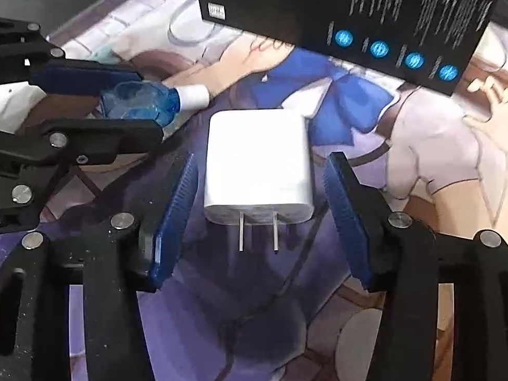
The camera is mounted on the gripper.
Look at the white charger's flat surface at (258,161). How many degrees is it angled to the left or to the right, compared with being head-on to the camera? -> 3° left.
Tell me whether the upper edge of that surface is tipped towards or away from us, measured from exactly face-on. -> Away.
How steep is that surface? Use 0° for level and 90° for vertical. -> 2°.
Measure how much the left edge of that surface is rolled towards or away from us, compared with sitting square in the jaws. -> 3° away.
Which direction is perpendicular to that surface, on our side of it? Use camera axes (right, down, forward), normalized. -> x=-0.06, y=-0.41, z=-0.91
